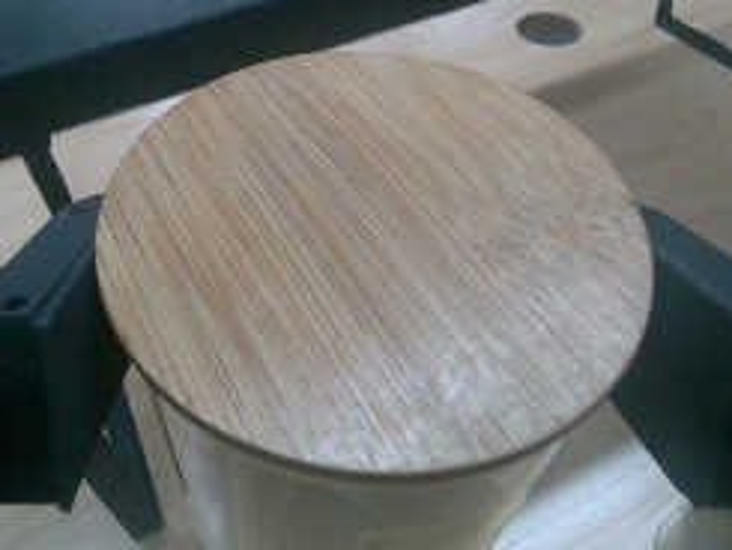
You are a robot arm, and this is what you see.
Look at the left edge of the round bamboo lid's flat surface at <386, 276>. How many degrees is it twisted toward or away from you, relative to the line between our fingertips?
away by 1 degree
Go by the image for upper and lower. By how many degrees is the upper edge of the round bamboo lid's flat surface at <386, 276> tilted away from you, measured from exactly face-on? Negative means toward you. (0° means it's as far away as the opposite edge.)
34
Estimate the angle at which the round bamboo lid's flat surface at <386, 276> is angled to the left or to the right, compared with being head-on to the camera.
right by 6 degrees
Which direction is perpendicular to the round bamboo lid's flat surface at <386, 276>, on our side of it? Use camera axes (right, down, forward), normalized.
(0.06, -0.57, -0.82)
